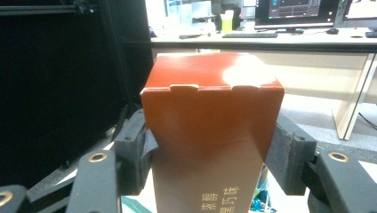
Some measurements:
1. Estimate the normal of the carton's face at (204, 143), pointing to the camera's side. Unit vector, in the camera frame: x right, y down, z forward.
x=0.04, y=0.48, z=-0.88
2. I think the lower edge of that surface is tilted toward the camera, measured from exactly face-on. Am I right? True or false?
false
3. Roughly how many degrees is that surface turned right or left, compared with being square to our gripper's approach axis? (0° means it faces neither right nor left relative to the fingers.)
2° right
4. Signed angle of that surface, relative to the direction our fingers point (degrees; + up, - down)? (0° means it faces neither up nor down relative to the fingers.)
-11
